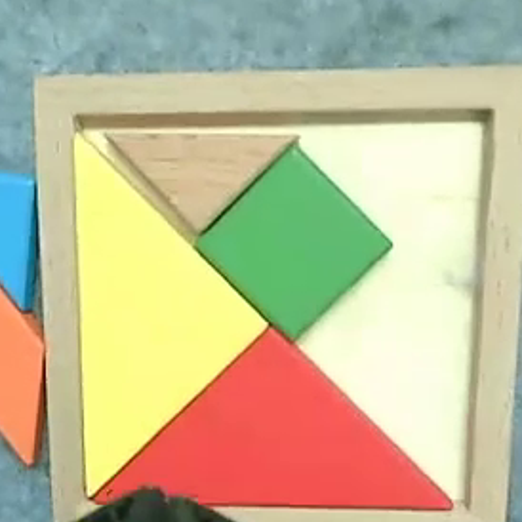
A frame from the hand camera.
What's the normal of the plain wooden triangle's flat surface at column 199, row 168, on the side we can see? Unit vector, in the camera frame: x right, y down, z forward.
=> [-0.08, 0.10, -0.99]
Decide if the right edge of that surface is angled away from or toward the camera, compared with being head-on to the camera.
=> toward the camera
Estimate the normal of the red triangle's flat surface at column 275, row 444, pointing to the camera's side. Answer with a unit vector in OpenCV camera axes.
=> [-0.06, 0.10, -0.99]
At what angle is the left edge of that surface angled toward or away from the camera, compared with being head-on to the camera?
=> 2 degrees away from the camera
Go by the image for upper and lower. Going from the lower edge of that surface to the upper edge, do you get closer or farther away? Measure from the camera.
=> closer
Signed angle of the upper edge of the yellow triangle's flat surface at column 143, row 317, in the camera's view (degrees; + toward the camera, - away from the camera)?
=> 10
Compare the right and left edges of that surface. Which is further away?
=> the left edge
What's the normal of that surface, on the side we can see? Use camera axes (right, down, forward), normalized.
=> [-0.08, 0.11, -0.99]
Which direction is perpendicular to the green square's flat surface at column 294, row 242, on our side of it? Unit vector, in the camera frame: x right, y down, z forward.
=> [-0.05, 0.11, -0.99]
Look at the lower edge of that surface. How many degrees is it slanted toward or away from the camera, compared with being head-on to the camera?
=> 5 degrees away from the camera
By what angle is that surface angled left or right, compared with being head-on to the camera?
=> 0 degrees
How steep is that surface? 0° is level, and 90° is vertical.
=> 1 degree
